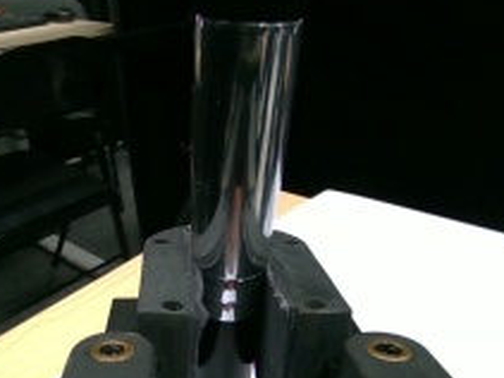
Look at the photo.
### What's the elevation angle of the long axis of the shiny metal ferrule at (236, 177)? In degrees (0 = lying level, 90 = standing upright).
86°

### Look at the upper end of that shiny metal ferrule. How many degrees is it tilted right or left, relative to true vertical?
4° right

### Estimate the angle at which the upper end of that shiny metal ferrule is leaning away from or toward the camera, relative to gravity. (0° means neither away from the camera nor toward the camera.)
1° away

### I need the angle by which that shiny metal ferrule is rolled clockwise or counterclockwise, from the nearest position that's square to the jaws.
0°

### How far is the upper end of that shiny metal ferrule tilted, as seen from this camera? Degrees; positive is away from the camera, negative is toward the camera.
-23

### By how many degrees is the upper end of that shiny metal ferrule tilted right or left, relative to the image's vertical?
3° right

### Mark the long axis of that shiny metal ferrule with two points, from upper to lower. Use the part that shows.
(244, 17) and (228, 321)

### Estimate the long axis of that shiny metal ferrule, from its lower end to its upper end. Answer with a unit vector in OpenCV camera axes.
[0.06, -0.92, -0.38]

